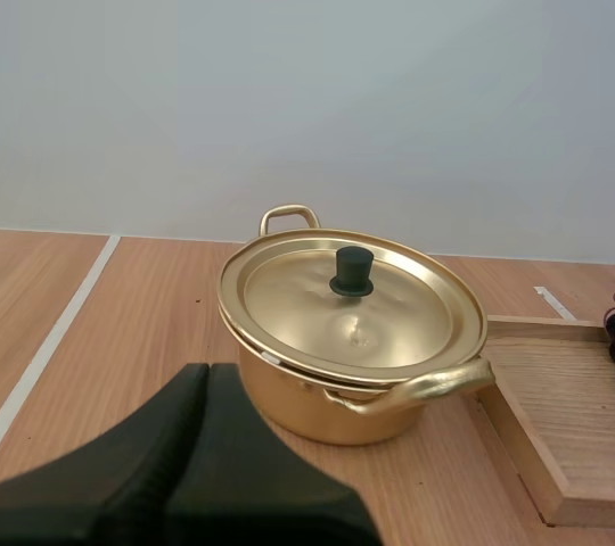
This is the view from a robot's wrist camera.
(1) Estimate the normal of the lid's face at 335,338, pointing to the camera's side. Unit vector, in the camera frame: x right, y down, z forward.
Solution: x=0.11, y=-0.85, z=-0.52
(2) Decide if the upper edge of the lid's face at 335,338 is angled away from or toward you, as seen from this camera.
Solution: away
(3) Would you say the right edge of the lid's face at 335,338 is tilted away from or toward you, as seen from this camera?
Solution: away
